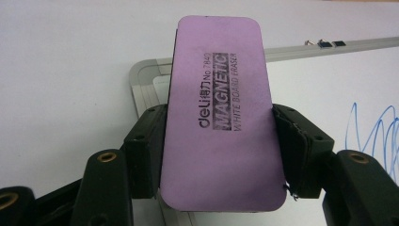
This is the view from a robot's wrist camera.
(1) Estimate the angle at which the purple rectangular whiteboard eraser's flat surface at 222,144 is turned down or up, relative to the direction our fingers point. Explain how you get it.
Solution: Normal (right, down, forward): (0.01, -0.30, -0.95)
Fingers: (0.00, -0.30, 0.95)
Result: 35° up
